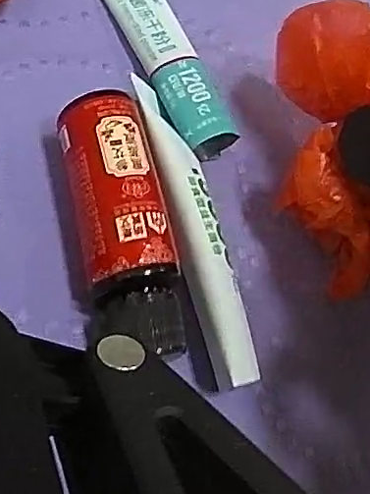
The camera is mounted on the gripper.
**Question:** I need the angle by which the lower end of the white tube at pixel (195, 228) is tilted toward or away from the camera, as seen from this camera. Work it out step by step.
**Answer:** Ends: lower (239, 388); upper (136, 73)
Axis, upper to lower (right, down, forward): [0.33, 0.89, -0.32]
Result: 21° toward

